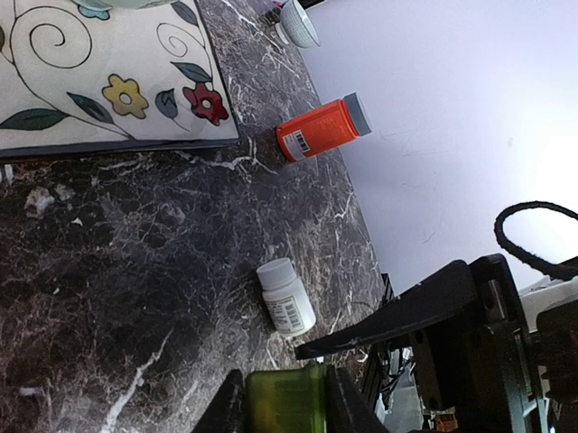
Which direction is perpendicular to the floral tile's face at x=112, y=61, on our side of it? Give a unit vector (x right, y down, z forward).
(0.86, -0.30, -0.42)
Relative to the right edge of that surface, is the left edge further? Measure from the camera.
No.
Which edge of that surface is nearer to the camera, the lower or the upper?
The lower edge.
